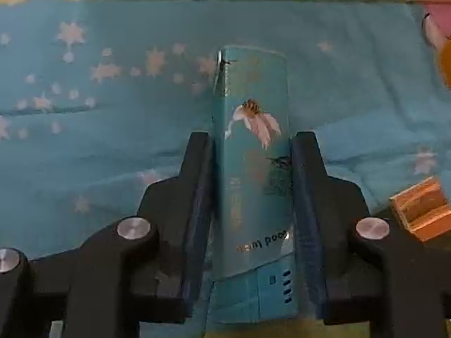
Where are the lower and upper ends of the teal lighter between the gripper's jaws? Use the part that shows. (254,323) and (250,46)
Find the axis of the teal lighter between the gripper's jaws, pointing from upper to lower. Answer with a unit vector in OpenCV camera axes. (-0.01, 0.98, -0.21)
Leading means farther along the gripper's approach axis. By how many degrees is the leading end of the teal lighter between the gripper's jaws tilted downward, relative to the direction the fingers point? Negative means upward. -45
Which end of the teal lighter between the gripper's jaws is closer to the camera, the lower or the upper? Lower
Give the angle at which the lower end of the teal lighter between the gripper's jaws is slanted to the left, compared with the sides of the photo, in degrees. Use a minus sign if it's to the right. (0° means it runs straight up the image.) -1
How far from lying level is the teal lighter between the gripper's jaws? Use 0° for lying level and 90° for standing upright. 3 deg
